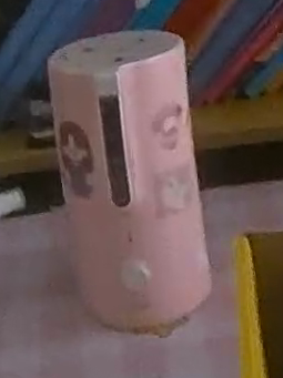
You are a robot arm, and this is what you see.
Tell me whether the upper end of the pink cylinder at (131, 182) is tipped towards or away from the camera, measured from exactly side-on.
towards
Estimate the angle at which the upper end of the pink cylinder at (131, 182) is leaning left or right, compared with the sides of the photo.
left by 4 deg
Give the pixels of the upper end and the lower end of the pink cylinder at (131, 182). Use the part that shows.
(125, 32) and (147, 332)
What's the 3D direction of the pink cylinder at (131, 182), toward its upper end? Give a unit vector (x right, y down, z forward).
(-0.08, -0.92, -0.40)
